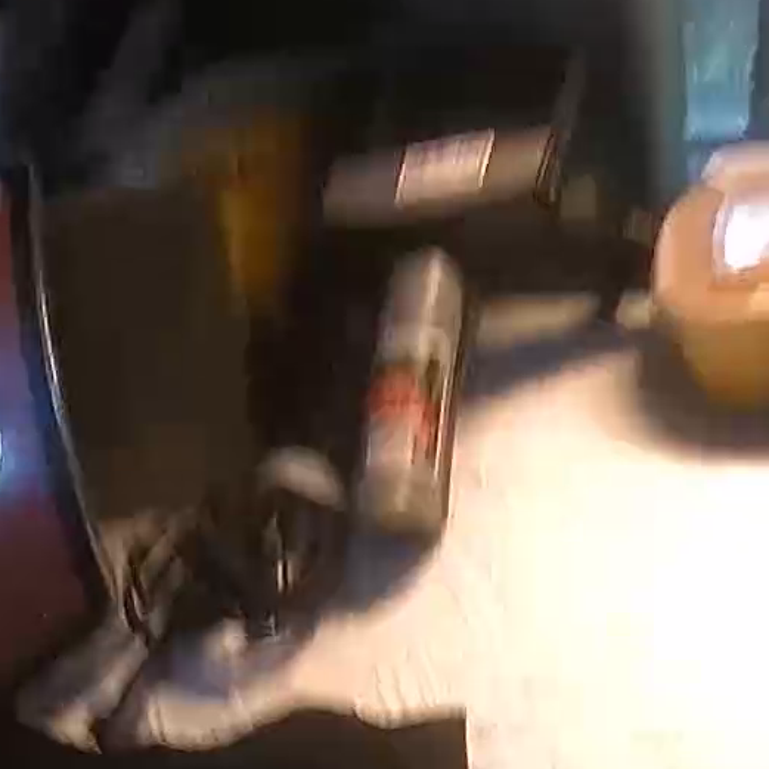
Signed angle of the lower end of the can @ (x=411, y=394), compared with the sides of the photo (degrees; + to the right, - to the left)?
-5
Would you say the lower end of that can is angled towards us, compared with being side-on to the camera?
yes
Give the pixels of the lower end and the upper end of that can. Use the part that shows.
(x=403, y=540) and (x=430, y=248)
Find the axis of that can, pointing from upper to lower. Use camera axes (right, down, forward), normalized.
[-0.04, 0.88, -0.47]
